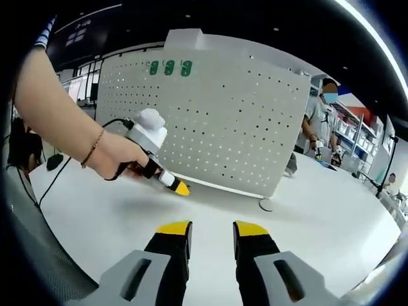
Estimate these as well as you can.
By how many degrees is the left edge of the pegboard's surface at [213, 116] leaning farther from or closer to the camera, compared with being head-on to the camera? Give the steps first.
Normal (right, down, forward): [-0.23, 0.34, -0.91]
Result: 10° farther from the camera

